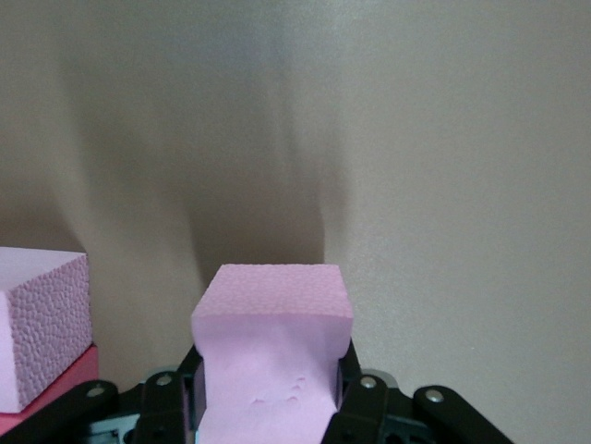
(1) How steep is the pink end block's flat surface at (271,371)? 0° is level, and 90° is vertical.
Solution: 4 degrees.
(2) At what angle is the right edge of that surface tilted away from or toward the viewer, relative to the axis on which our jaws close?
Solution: 2 degrees away.
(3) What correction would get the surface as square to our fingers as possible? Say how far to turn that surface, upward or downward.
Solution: Turn it 9 degrees up.
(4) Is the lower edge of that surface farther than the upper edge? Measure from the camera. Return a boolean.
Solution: True
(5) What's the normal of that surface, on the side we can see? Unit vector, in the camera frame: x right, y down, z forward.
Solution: (0.03, 0.24, -0.97)
